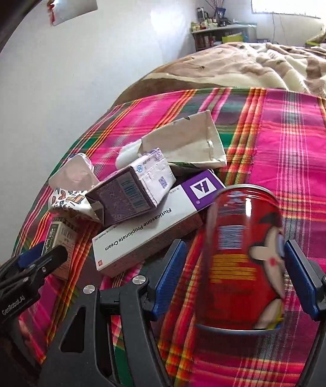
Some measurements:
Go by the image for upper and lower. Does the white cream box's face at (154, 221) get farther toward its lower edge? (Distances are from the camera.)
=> No.
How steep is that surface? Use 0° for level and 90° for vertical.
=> 1 degree.
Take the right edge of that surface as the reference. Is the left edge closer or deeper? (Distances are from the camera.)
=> Deeper.
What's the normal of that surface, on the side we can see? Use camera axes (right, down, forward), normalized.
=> x=-0.37, y=-0.59, z=-0.72
